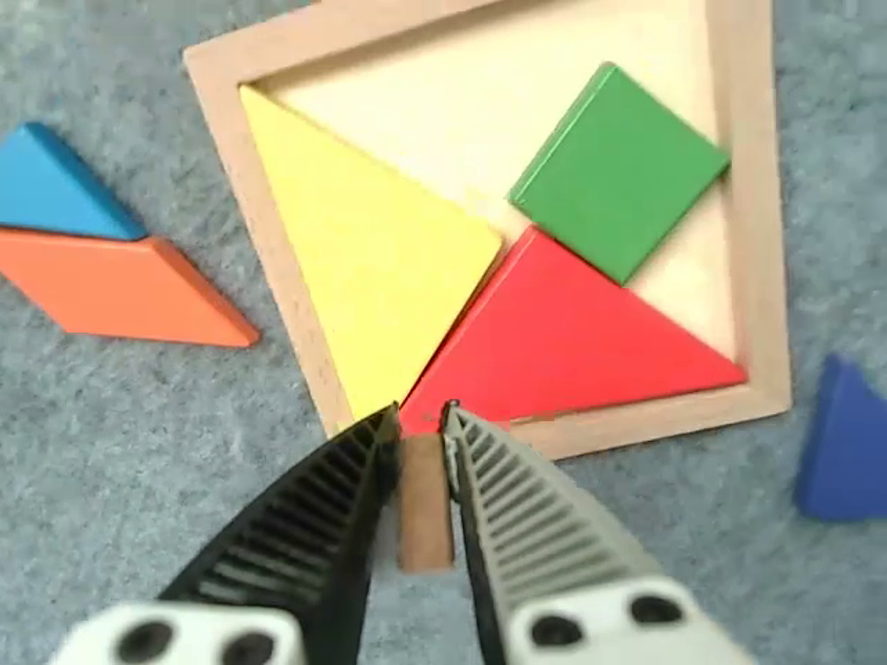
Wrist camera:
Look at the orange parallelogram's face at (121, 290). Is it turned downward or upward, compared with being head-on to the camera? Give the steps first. Normal (right, down, forward): x=-0.05, y=0.41, z=-0.91
Result: Down.
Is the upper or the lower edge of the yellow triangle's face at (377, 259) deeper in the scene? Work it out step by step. Normal (right, down, forward): x=-0.05, y=0.37, z=-0.93
Result: Lower.
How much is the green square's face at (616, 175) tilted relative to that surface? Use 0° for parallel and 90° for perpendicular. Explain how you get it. Normal (right, down, forward): x=-0.04, y=0.37, z=-0.93
Other normal: x=-0.05, y=0.37, z=-0.93
Result: 1°.
